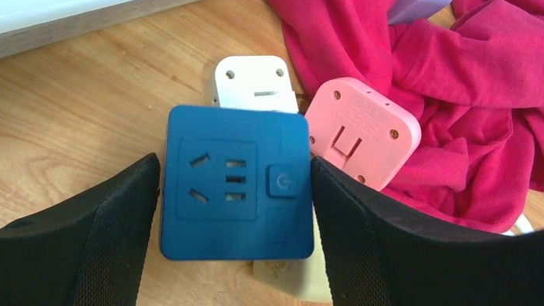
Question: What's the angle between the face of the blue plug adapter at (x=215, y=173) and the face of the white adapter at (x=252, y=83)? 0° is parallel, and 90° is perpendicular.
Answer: 8°

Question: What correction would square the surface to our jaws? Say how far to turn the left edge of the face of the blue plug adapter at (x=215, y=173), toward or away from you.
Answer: turn it away from me by 14°

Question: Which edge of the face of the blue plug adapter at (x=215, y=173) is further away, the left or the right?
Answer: right

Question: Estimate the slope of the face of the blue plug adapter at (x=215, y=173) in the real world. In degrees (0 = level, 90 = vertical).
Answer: 9°

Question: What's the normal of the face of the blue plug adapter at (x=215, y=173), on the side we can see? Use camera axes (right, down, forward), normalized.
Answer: x=0.33, y=-0.13, z=-0.93

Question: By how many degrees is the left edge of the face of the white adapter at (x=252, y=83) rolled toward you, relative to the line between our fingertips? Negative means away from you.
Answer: 22

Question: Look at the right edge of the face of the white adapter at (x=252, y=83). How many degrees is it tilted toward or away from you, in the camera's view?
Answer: away by 26°

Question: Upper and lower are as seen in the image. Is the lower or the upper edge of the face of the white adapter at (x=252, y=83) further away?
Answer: upper

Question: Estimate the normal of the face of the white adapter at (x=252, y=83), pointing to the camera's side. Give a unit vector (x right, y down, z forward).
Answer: x=0.46, y=-0.15, z=-0.87

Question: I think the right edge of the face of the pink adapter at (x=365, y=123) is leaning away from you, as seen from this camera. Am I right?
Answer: no

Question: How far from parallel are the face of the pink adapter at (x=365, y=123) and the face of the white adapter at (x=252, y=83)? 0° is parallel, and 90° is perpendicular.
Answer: 70°

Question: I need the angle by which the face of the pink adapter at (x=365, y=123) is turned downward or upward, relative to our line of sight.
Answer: down by 12°

